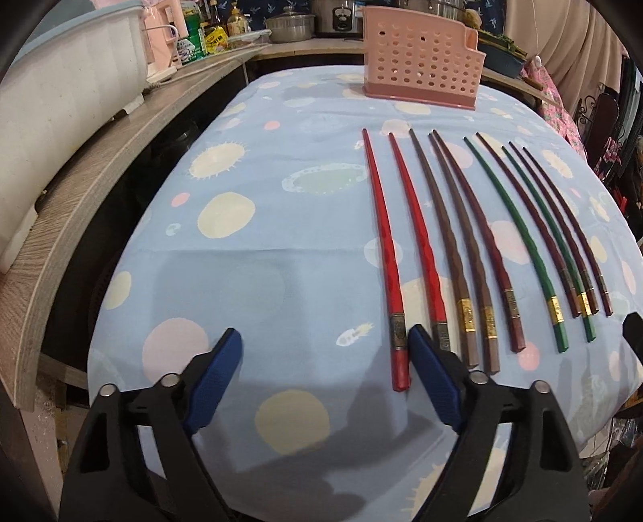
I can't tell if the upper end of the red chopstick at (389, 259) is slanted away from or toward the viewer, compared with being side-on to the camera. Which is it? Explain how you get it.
Ends: upper (363, 128); lower (401, 391)
Axis, lower to upper (right, down, forward): x=0.03, y=-0.84, z=0.54
Result: away from the viewer
